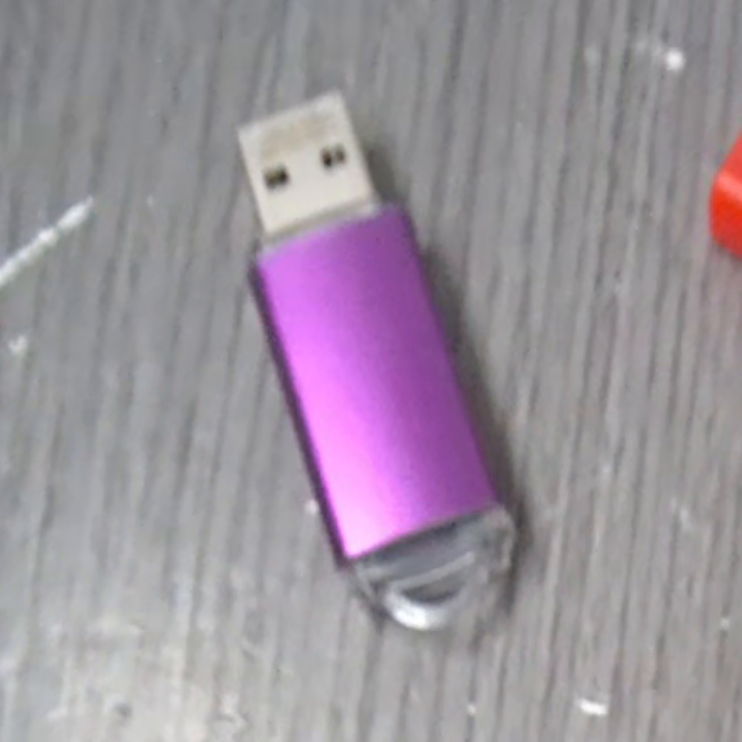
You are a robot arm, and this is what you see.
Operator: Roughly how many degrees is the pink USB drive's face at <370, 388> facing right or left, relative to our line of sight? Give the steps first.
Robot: Normal (right, down, forward): x=-0.21, y=-0.55, z=-0.81
Result: Left by 14 degrees.
